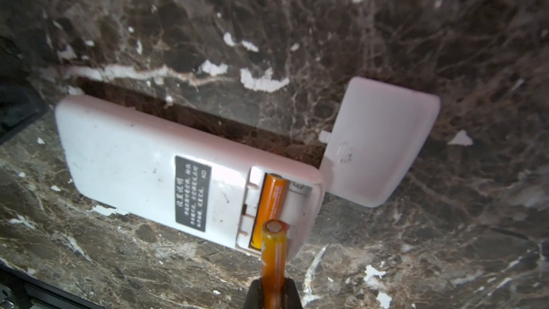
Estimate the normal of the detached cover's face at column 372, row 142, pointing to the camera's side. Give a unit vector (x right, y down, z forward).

x=-0.23, y=0.33, z=-0.92

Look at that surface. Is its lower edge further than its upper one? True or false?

True

